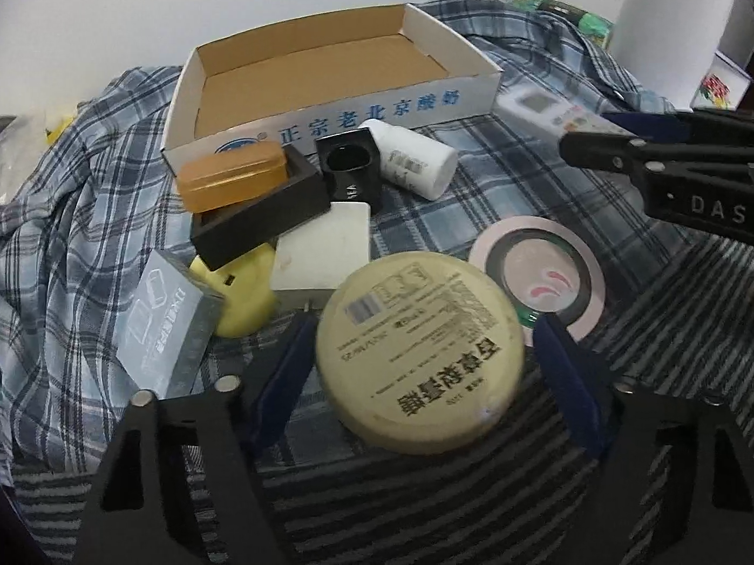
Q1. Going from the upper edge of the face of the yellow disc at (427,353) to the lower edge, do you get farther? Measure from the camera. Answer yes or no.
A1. no

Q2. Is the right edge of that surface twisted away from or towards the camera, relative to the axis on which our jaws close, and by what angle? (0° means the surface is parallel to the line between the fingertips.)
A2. away from the camera by 2°

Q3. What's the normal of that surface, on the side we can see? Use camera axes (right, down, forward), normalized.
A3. x=-0.07, y=-0.46, z=-0.89

